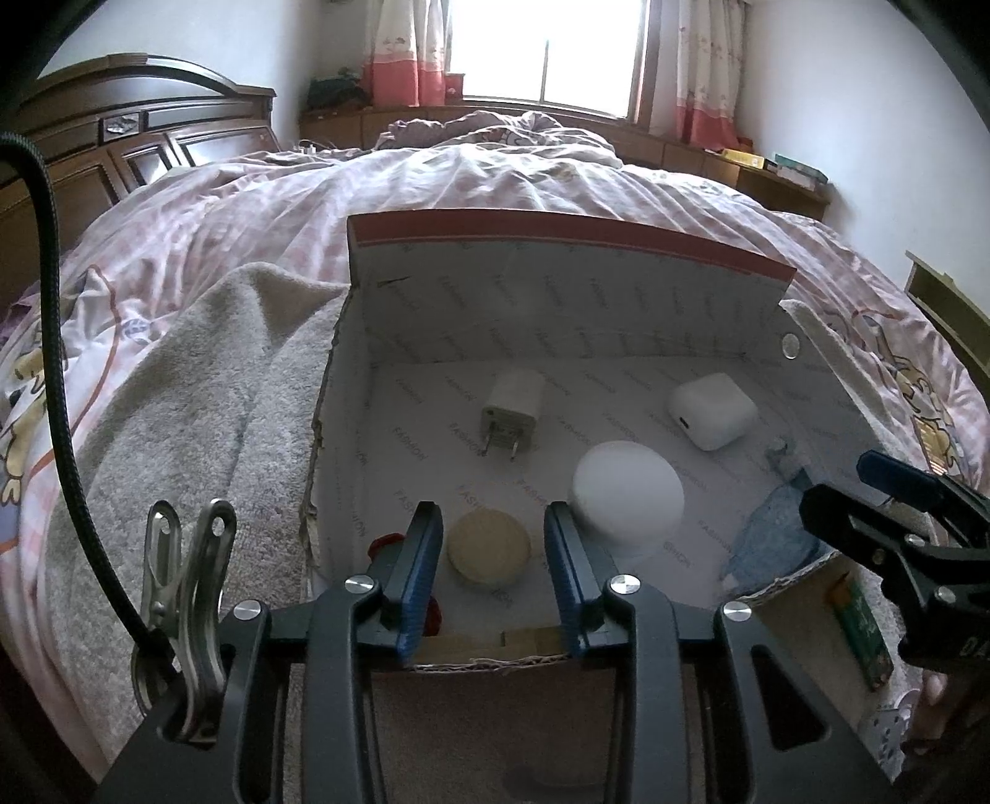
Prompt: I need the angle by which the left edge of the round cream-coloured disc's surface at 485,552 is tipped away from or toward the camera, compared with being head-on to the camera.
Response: away by 4°

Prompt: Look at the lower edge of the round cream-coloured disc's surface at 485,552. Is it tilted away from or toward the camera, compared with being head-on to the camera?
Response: toward

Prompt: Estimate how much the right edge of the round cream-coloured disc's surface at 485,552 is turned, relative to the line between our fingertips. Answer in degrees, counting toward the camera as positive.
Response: 3

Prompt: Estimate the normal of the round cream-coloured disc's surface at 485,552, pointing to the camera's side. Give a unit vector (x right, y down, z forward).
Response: x=-0.04, y=-0.63, z=-0.78

